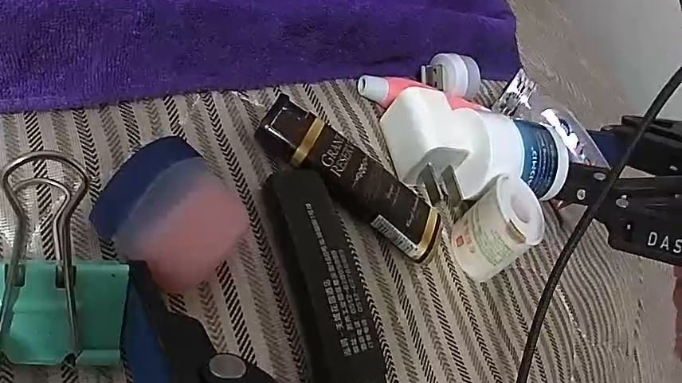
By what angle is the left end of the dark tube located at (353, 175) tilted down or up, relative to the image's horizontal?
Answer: 38 degrees up
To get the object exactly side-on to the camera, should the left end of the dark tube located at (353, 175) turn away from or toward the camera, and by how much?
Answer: turn it 9 degrees away from the camera
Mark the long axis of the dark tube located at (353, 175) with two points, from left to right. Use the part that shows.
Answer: (266, 110) and (436, 245)
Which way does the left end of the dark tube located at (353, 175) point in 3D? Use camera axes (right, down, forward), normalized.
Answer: (-0.80, -0.59, -0.14)
